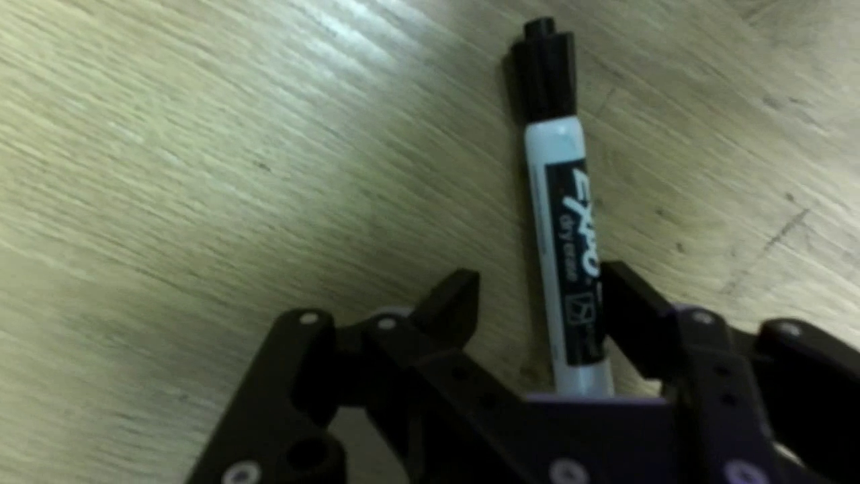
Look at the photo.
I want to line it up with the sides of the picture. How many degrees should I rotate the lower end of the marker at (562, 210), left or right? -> Turn it 7 degrees left.
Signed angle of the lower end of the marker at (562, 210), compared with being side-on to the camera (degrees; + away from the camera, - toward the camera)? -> 6
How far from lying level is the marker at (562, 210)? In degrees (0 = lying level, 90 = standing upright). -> 4 degrees.
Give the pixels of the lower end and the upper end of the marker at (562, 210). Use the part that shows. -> (585, 397) and (538, 18)
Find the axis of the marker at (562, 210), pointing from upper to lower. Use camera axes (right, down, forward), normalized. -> (0.15, 0.98, 0.12)
